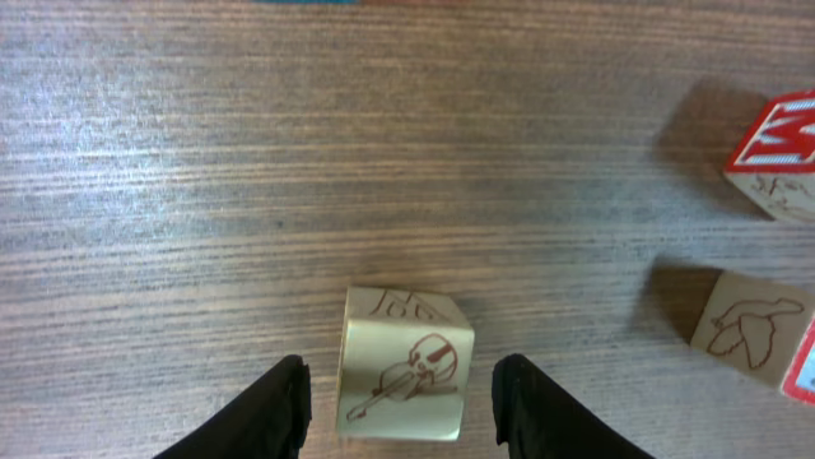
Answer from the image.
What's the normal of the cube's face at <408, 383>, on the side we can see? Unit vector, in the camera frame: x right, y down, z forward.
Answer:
x=0.15, y=0.06, z=-0.99
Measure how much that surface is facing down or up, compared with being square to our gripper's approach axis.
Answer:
23° up
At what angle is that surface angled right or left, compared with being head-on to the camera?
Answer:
10° right
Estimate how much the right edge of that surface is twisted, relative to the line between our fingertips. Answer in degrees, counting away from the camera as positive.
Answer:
9
